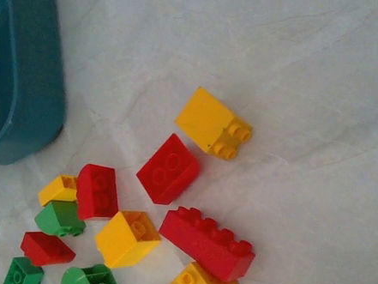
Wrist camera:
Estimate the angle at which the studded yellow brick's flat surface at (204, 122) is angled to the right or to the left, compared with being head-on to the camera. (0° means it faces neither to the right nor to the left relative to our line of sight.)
30° to the left
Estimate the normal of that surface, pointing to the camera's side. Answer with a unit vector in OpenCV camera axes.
(-0.53, -0.20, -0.82)
